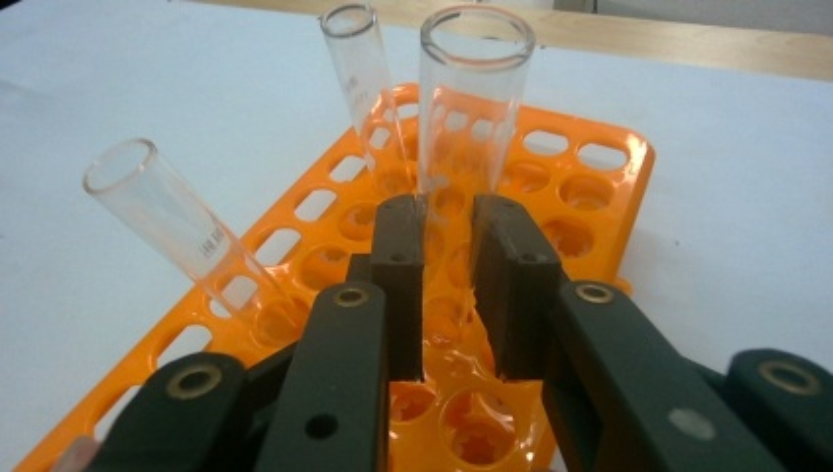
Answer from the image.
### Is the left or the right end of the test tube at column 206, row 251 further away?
Right.

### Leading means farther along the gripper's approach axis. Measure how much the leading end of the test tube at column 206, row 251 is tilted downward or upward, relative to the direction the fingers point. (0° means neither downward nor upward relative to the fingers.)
51° down.

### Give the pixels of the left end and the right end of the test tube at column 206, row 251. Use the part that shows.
column 103, row 153 and column 295, row 335

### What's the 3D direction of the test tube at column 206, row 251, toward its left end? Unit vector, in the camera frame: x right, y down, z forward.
x=-0.15, y=-0.56, z=-0.82

